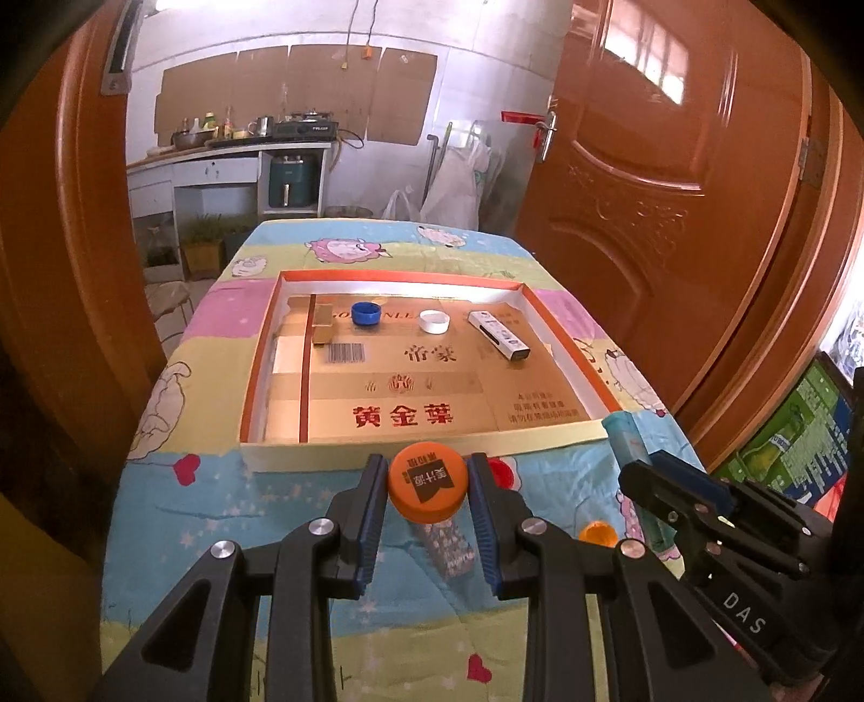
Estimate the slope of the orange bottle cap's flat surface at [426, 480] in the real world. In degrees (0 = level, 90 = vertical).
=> 10 degrees
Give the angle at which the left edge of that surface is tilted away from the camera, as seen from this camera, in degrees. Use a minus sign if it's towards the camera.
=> -2
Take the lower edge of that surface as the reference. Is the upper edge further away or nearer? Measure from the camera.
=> further away
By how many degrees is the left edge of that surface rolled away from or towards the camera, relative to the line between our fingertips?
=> 2 degrees towards the camera
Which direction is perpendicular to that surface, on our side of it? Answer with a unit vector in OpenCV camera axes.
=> (0.05, -0.71, -0.70)
